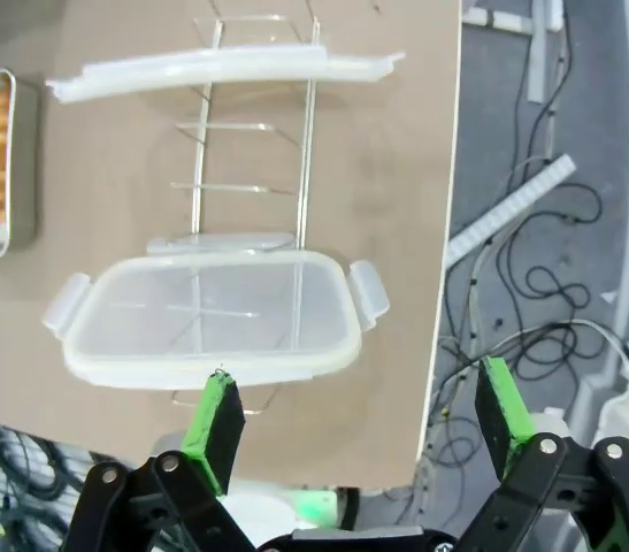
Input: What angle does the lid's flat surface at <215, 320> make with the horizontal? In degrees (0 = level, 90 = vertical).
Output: 75 degrees
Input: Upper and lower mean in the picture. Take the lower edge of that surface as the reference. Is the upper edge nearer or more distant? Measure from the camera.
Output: more distant
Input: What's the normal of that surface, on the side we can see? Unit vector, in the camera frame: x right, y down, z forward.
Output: [0.01, -0.90, -0.44]
